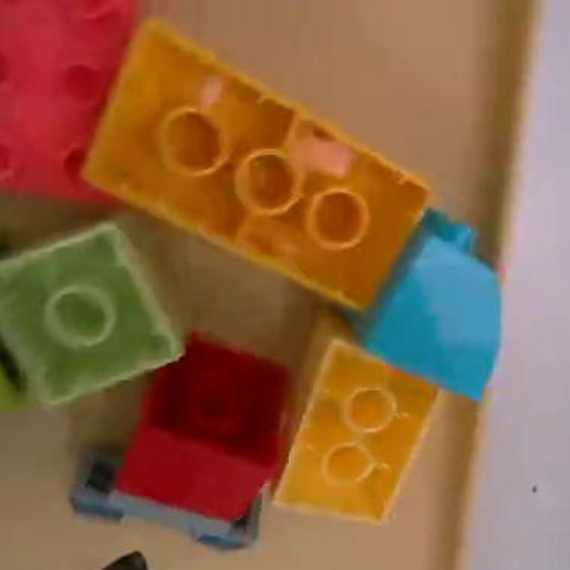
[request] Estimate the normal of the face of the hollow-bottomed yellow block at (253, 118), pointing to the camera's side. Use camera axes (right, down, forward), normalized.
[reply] (0.07, 0.29, -0.96)
